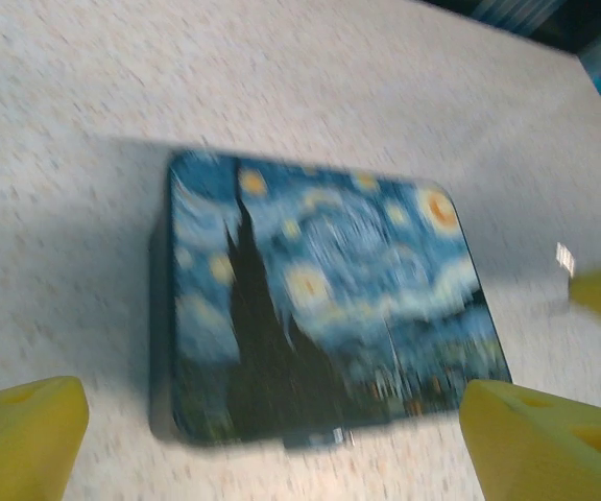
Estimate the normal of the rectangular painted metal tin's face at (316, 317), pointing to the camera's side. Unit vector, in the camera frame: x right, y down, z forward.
[0.45, -0.40, -0.80]

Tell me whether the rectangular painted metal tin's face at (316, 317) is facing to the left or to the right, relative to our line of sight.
right

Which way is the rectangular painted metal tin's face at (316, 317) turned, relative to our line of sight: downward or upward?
up

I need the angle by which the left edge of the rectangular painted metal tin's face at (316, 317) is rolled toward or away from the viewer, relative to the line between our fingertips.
toward by 24°

